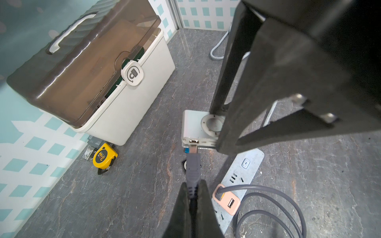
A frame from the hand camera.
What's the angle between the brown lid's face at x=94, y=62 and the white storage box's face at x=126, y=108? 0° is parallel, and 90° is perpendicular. 15 deg
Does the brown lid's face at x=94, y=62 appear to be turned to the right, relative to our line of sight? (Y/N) Y
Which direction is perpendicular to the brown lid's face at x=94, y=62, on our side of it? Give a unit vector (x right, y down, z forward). x=0.79, y=0.25, z=-0.57
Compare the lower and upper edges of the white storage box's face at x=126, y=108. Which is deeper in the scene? lower
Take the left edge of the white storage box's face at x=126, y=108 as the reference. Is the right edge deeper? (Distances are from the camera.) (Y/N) Y
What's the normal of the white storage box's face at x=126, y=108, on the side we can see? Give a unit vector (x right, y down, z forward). x=0.86, y=0.38, z=-0.34
